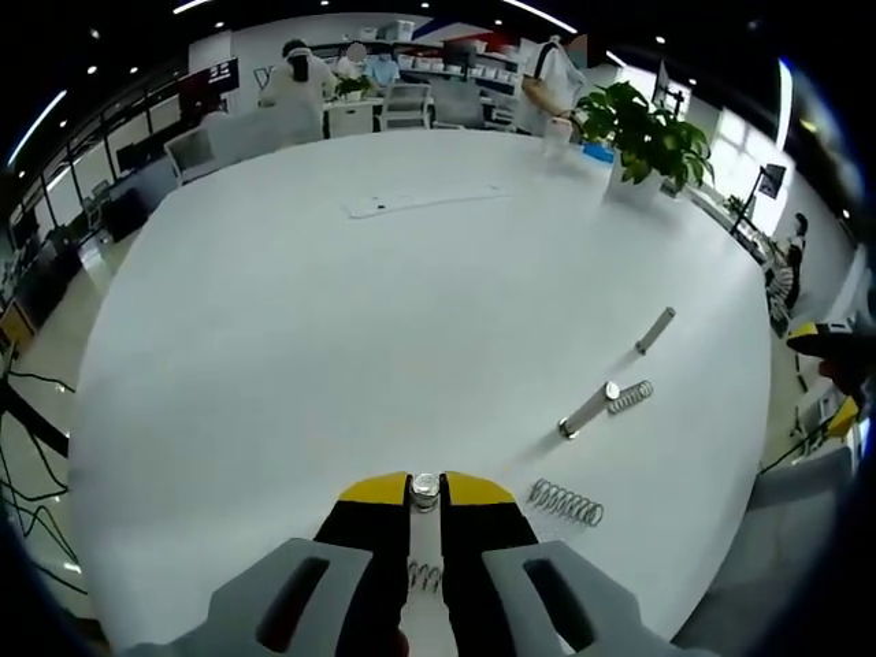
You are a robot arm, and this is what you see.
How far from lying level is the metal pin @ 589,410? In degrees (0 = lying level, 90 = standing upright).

89°.

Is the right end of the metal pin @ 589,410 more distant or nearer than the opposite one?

Nearer.

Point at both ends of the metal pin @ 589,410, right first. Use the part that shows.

616,385 and 560,434

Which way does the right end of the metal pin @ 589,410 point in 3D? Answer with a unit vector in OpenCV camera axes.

x=0.11, y=-0.65, z=-0.75

